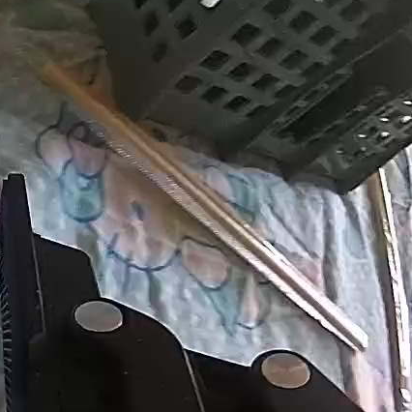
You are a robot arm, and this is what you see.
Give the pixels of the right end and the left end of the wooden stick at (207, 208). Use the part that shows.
(365, 348) and (44, 67)
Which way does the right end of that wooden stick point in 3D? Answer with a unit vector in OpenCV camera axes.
x=0.66, y=0.57, z=0.49
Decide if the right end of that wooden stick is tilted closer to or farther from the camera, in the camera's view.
Farther.
